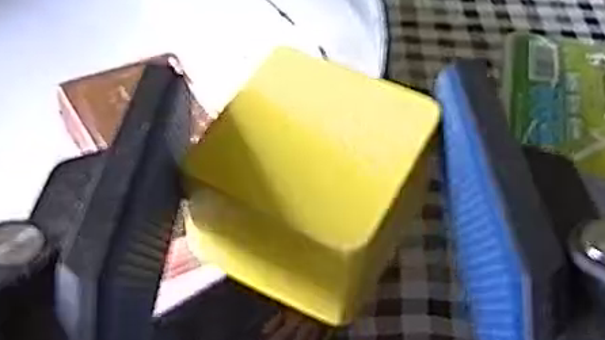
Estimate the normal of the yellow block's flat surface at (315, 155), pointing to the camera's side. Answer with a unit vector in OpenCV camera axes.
[-0.05, -0.45, -0.89]

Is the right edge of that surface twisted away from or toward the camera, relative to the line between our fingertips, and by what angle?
Toward by 3 degrees

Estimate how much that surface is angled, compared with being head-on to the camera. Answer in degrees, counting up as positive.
28

